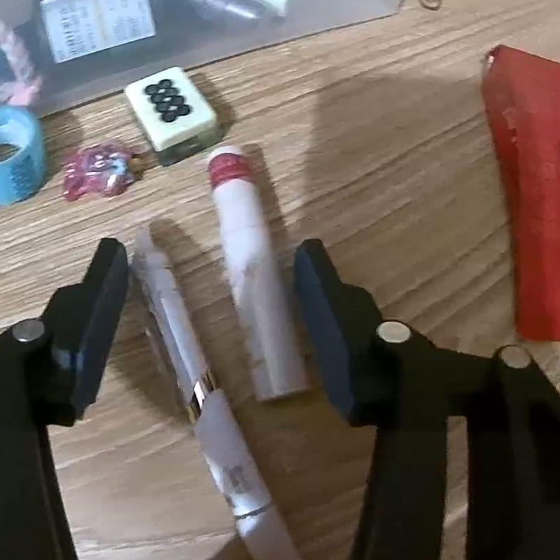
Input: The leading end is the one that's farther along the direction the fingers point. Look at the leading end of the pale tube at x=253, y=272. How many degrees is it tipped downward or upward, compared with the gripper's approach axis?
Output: 39° upward
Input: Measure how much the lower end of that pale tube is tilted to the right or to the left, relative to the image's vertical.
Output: 14° to the right
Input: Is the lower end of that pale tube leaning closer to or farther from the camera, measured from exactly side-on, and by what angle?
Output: 19° closer to the camera
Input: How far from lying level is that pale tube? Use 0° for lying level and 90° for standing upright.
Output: 4°
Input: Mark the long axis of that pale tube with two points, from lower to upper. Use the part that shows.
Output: x=284, y=396 and x=221, y=146
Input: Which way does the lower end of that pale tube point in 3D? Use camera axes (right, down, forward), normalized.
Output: x=0.26, y=0.93, z=-0.26
